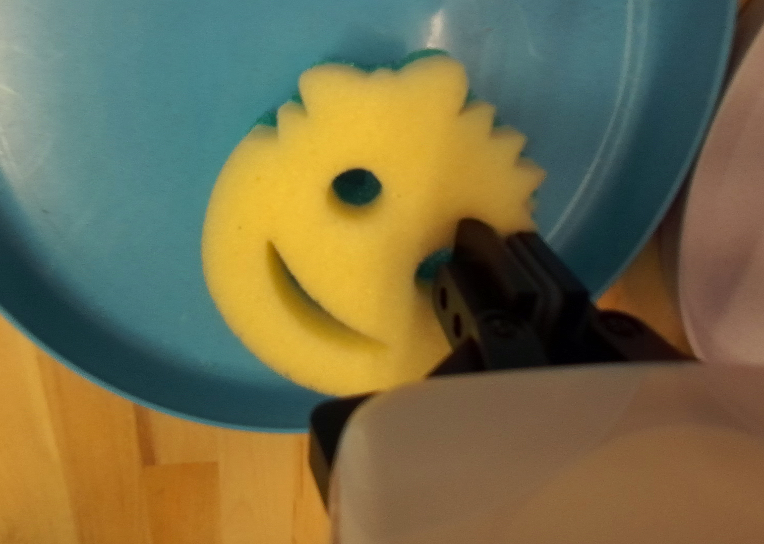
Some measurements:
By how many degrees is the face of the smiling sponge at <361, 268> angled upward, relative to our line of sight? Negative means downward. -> -20
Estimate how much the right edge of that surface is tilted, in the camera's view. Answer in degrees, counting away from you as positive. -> 4
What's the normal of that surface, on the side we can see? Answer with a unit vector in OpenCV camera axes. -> (0.10, 0.34, -0.94)
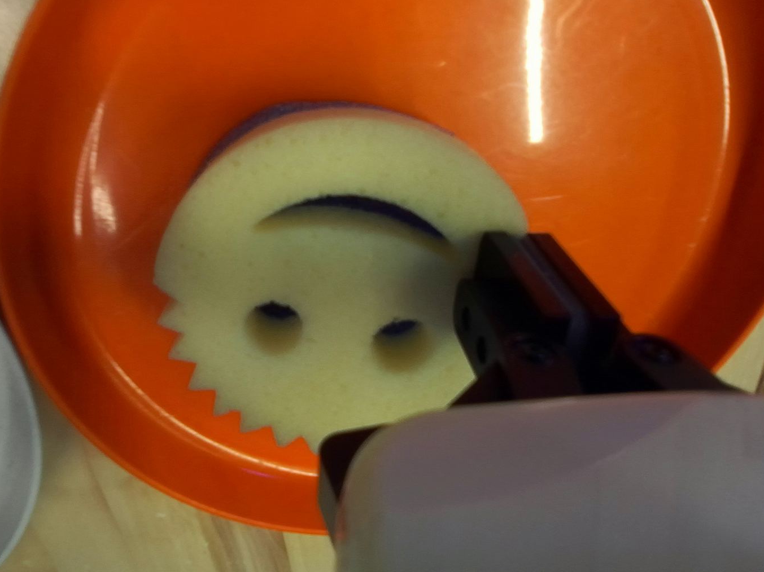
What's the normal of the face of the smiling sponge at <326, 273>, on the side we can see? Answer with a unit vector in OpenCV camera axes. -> (0.13, 0.49, -0.86)
